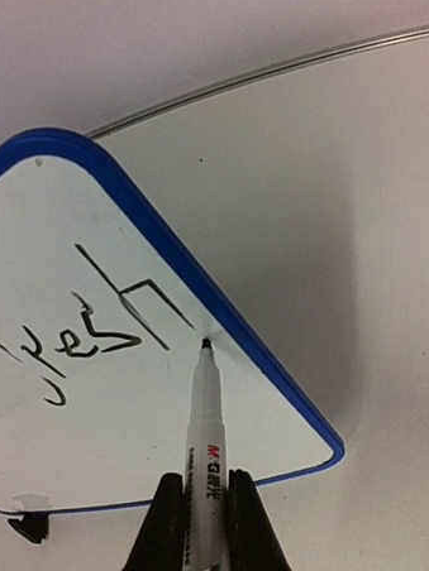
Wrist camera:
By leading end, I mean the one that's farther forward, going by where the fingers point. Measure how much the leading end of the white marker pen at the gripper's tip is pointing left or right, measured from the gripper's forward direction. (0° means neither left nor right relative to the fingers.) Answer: right by 1 degree
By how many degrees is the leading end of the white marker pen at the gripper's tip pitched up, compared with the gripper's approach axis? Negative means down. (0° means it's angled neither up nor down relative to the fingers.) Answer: -4
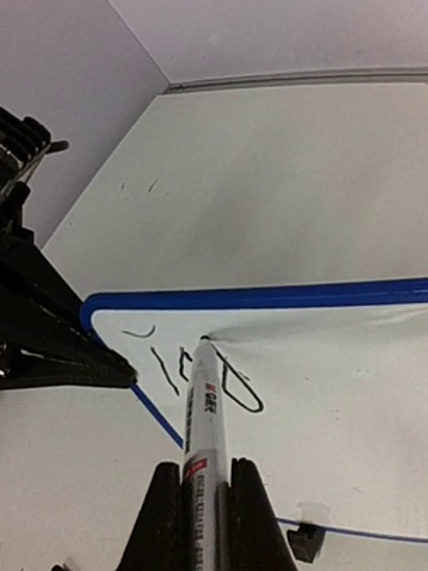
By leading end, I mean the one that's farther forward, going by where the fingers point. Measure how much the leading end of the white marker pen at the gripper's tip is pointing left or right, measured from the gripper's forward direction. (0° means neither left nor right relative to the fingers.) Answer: left by 1 degree
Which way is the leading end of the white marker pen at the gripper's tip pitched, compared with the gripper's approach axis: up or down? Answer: down
